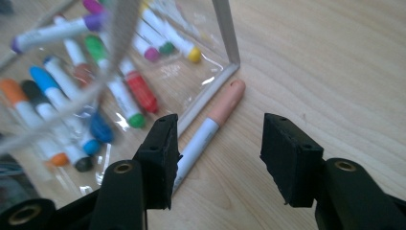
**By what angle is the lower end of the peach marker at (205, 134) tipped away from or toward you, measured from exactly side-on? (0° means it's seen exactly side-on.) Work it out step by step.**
Ends: lower (167, 189); upper (242, 80)
Axis, upper to lower (right, down, forward): x=-0.56, y=0.81, z=-0.17
Result: Toward by 6 deg

